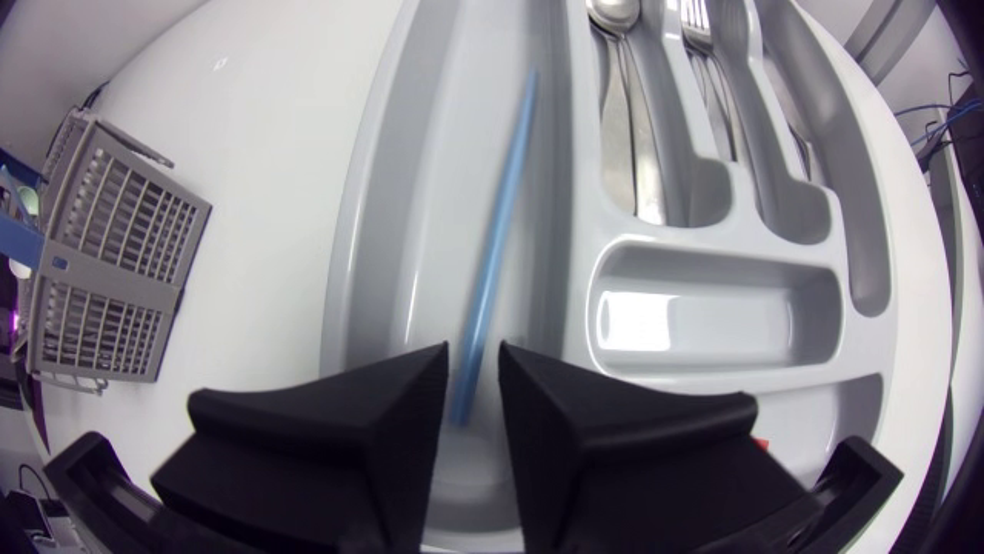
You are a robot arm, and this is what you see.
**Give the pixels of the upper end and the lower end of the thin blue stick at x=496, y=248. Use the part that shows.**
x=534, y=71 and x=454, y=424

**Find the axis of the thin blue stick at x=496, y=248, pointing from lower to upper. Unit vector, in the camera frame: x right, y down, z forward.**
x=0.22, y=-0.95, z=0.21

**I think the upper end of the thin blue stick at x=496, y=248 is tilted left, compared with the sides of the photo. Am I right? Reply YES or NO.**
NO

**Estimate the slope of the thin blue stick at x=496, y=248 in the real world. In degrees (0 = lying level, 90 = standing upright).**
1 degree

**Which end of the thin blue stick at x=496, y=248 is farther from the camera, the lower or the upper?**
Upper

